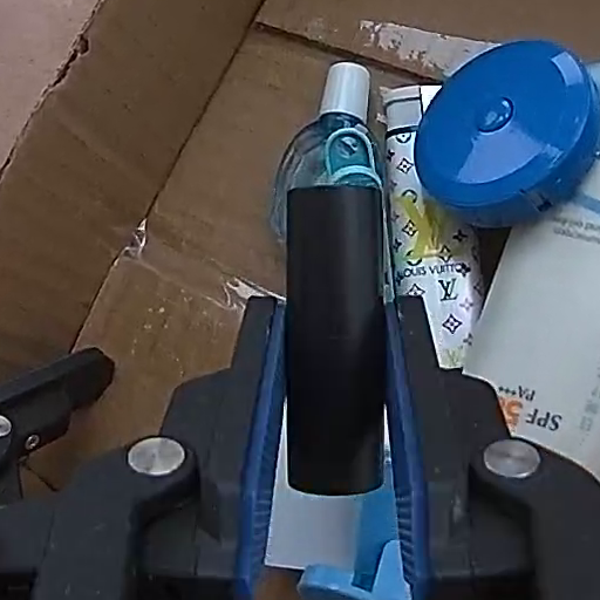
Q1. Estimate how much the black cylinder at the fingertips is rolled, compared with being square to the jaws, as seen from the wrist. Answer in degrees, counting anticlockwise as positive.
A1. 0

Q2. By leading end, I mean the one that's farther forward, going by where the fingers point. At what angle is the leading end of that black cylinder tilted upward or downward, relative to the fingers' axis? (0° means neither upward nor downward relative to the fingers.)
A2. 67° upward

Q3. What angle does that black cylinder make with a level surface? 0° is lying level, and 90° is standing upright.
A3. 17°

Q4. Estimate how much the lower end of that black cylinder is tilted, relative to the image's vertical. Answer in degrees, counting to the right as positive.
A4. 0

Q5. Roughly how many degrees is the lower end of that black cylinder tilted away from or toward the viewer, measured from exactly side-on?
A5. 9° away from the viewer

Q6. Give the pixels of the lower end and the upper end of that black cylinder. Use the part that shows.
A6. (335, 495) and (333, 186)

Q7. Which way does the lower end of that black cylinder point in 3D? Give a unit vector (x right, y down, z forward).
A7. [0.00, 1.00, 0.09]

